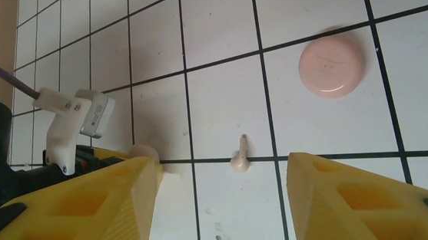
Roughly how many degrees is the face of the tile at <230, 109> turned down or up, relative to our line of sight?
0 deg
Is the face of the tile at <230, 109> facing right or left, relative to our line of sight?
left
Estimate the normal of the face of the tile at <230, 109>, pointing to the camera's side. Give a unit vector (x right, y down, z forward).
[-0.61, 0.03, -0.79]
